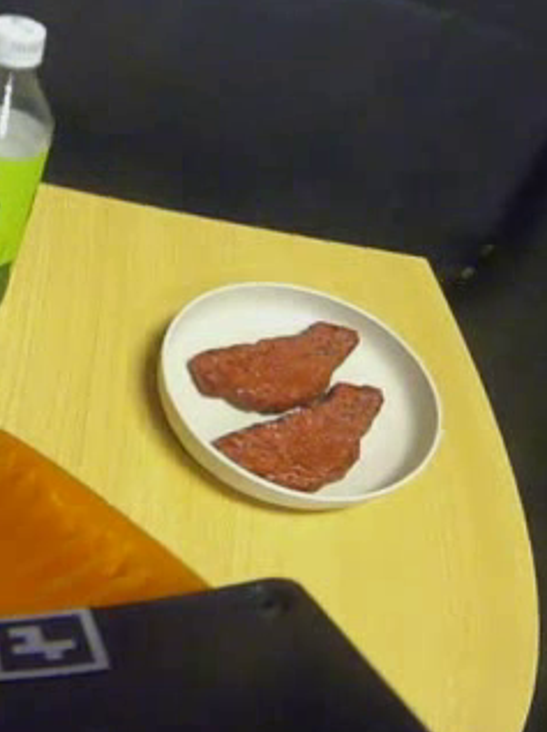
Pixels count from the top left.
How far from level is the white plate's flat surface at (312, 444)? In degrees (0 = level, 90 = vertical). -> 3°
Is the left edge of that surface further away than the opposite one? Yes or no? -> no
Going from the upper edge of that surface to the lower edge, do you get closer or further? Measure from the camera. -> closer
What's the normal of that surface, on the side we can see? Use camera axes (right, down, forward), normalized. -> x=0.38, y=-0.62, z=-0.68
